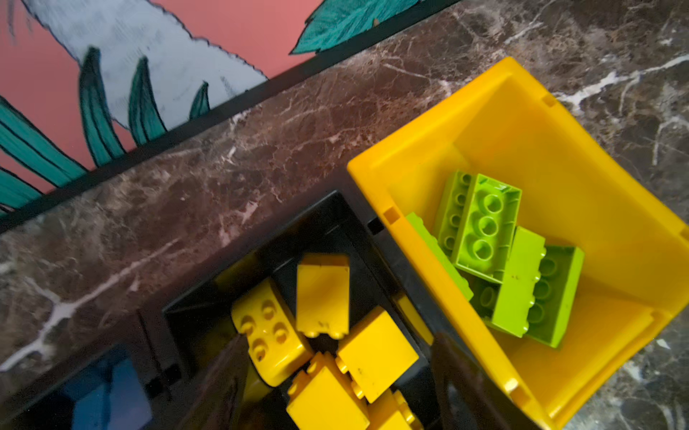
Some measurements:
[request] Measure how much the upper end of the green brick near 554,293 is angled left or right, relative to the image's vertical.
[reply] right by 12 degrees
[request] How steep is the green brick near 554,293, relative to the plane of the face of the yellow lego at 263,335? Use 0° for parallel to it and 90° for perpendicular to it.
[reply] 0 degrees
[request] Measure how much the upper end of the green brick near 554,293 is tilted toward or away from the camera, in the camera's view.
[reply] away by 17 degrees
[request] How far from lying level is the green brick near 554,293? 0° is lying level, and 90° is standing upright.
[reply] 3 degrees
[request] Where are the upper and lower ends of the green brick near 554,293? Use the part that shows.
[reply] 565,244 and 543,343
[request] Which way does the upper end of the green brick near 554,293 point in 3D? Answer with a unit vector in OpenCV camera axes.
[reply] [0.45, -0.85, 0.26]
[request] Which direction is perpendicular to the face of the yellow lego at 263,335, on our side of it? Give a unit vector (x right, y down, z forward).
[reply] [-0.01, -0.28, -0.96]
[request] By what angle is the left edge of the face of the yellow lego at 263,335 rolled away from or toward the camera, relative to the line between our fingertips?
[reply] away by 3 degrees
